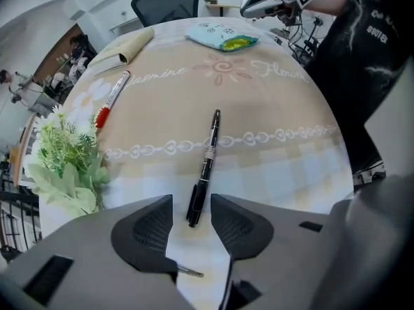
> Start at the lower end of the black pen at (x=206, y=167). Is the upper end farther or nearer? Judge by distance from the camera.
Farther.
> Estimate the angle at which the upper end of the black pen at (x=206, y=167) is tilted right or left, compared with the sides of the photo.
Right by 14°.
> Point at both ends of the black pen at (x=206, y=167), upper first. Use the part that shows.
(x=219, y=109) and (x=190, y=227)
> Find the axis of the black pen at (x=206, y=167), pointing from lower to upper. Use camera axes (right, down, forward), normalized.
(0.22, -0.94, 0.25)
